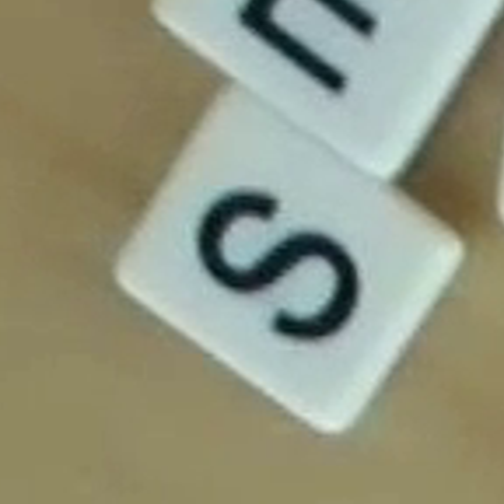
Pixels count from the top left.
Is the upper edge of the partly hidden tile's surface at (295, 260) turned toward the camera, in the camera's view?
yep

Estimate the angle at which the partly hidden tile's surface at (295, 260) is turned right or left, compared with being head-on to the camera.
left by 22 deg

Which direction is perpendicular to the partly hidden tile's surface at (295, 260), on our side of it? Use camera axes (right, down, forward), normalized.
(-0.38, 0.16, -0.91)

